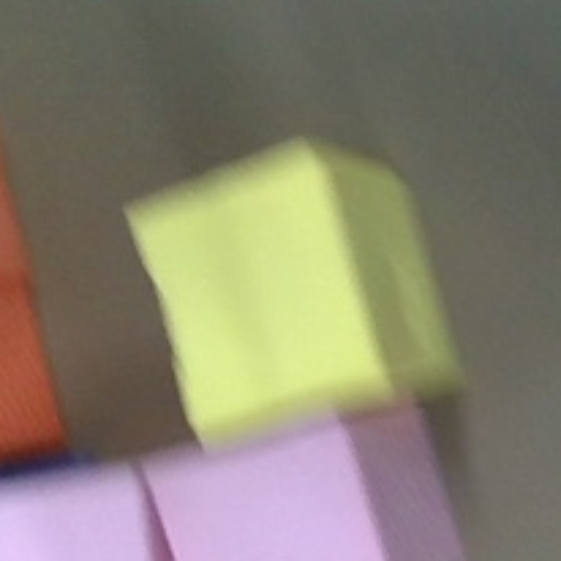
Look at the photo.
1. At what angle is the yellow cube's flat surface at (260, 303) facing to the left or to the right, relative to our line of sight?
Left by 27°
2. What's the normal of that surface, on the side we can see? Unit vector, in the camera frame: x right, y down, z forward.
x=-0.44, y=-0.03, z=-0.90
